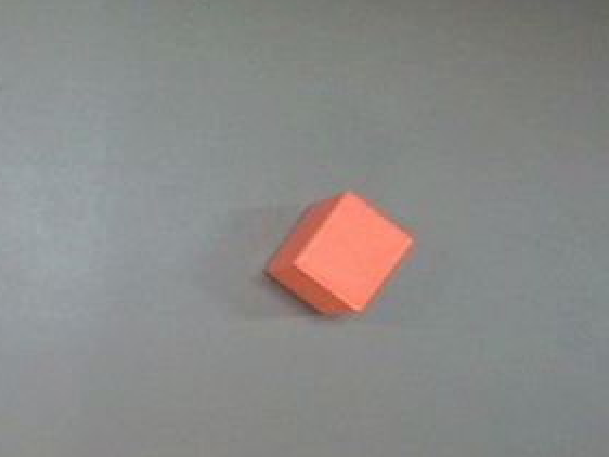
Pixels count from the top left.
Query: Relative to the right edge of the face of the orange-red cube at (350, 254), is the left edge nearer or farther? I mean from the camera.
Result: Nearer.
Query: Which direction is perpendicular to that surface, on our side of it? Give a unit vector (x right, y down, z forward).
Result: [0.34, -0.10, -0.94]
